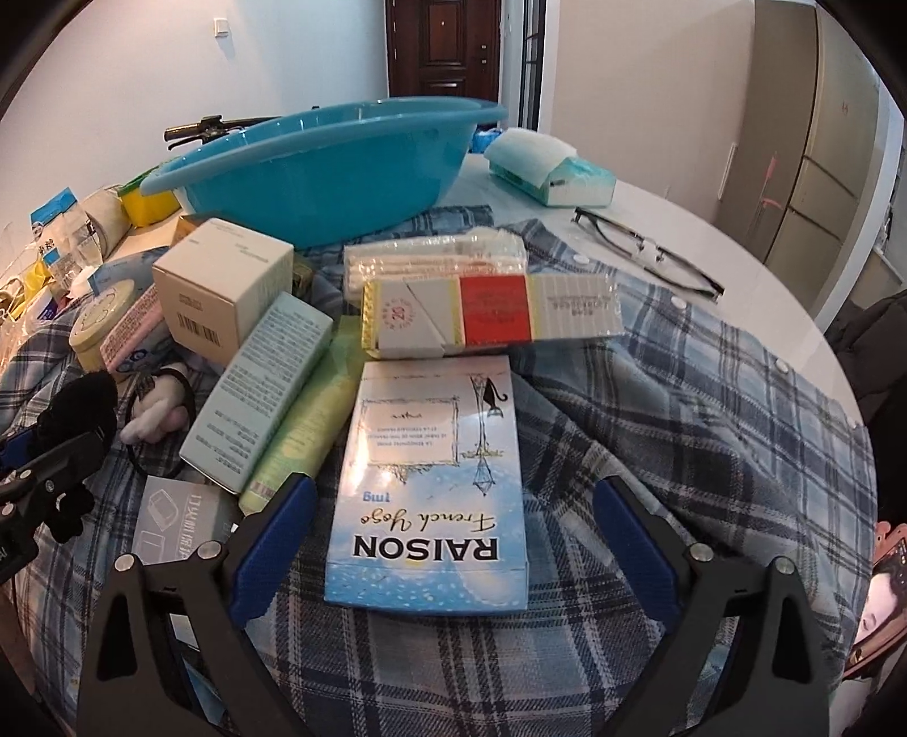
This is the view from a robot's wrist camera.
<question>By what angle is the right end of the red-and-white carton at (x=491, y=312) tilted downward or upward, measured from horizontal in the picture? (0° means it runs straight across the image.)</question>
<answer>5 degrees up.</answer>
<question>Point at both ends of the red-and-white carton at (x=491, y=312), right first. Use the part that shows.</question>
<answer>(x=621, y=304) and (x=361, y=327)</answer>
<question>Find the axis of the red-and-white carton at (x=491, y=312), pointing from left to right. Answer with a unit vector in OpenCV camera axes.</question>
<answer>(0.99, -0.11, 0.06)</answer>
